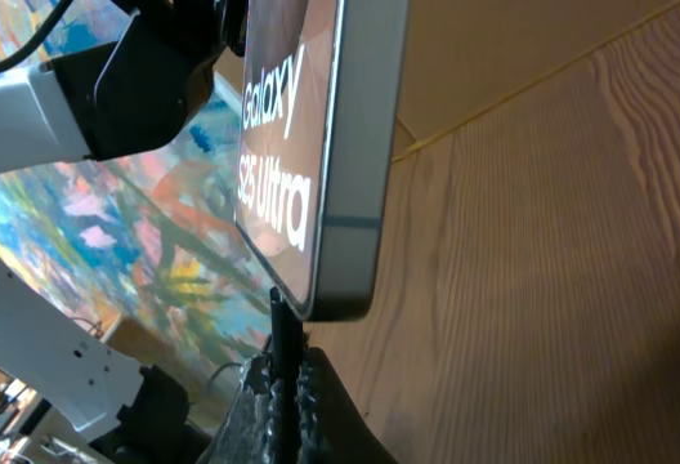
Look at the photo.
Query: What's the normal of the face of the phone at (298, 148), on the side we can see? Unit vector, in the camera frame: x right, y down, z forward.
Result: x=-0.93, y=-0.05, z=-0.37
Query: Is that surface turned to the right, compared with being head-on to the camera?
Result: No.
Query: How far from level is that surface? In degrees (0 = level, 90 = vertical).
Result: 40°.
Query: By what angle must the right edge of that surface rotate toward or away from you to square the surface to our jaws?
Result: Turn it 76° away from me.
